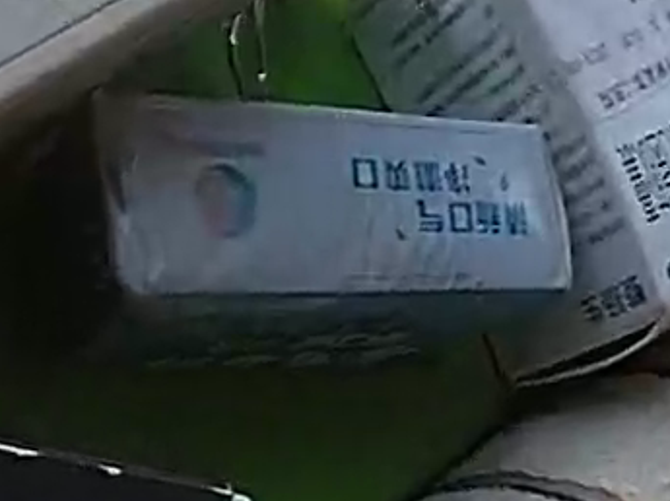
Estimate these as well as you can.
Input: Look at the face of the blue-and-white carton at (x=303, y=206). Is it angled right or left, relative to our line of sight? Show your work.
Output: Normal (right, down, forward): (0.55, -0.28, -0.79)
Result: Right.
